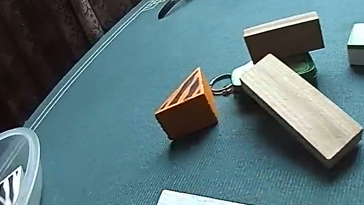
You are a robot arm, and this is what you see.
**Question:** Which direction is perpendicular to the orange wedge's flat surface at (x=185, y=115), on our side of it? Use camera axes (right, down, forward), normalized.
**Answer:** [0.06, 0.53, -0.85]

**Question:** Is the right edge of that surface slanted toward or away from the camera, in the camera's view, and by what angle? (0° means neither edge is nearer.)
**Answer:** away from the camera by 5 degrees

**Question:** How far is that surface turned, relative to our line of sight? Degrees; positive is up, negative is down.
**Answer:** -34

